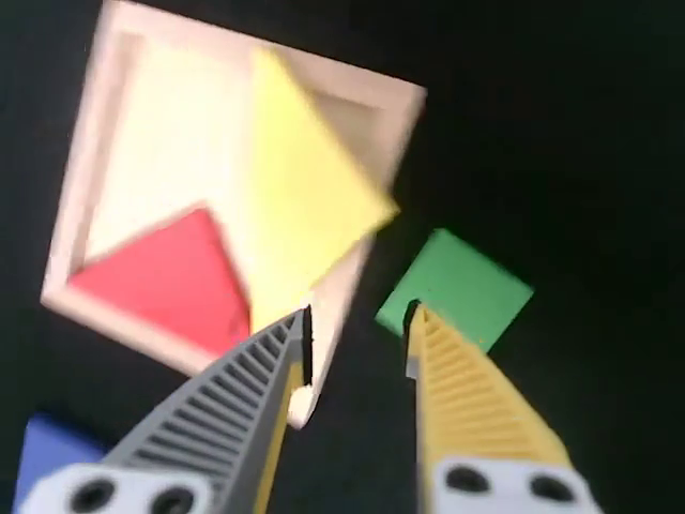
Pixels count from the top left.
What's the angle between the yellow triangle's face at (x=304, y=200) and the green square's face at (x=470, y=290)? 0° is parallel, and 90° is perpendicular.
16 deg
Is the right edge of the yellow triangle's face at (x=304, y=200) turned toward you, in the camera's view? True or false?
true
